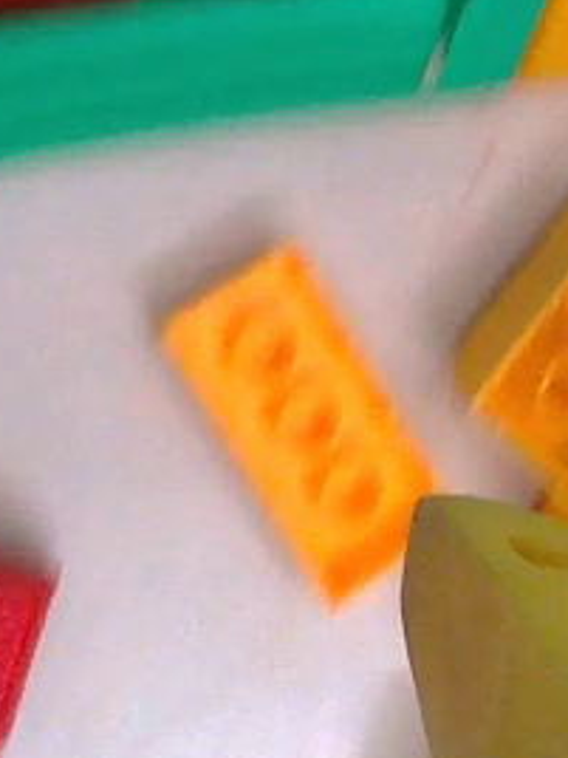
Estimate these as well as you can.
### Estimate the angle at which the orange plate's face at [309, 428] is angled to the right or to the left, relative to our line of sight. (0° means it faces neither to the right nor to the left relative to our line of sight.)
Right by 17 degrees

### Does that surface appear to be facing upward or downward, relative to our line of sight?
Down

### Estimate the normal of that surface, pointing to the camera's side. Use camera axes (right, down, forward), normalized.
[0.26, 0.15, -0.95]

